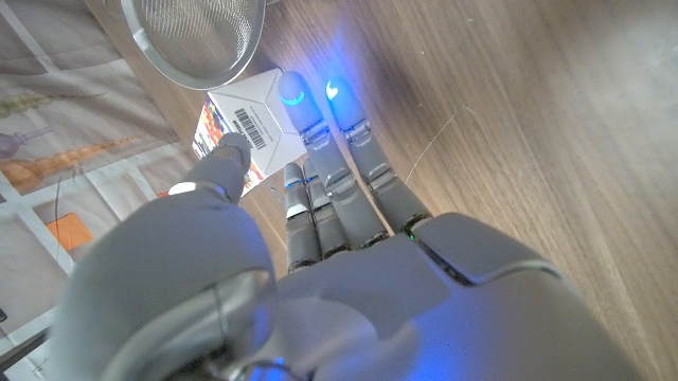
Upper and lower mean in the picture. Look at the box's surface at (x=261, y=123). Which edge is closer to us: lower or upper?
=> lower
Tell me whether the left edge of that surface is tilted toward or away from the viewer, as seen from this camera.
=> toward
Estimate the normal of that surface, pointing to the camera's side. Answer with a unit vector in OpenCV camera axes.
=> x=0.58, y=-0.26, z=-0.77
